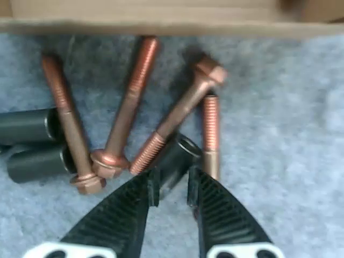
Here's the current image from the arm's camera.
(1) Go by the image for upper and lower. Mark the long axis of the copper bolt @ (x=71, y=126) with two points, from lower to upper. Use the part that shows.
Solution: (x=91, y=194) and (x=49, y=54)
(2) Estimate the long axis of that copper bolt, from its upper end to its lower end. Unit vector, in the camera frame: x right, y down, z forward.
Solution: x=0.23, y=0.96, z=0.13
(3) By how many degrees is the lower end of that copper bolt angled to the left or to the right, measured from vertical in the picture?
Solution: 17 degrees right
